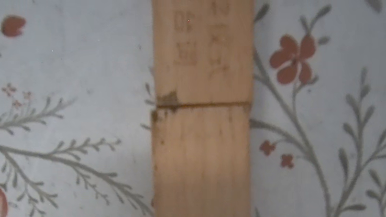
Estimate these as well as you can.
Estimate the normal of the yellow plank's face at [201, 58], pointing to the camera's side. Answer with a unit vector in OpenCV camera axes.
(-0.02, -0.38, -0.92)
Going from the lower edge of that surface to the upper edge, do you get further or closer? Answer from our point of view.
further
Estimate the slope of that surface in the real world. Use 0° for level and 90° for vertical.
4°
